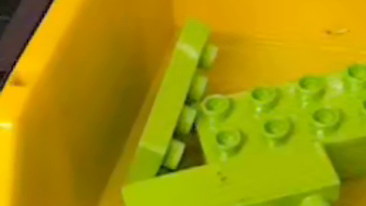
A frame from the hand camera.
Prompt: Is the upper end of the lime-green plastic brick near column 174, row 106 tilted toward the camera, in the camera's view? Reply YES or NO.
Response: NO

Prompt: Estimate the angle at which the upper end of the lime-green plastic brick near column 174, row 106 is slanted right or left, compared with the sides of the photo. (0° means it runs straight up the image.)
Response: 20 degrees right

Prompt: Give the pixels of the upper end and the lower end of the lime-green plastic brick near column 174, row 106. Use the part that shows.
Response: column 204, row 22 and column 145, row 188

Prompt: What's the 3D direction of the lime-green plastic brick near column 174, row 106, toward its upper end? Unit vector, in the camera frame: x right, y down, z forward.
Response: [0.26, -0.75, 0.61]

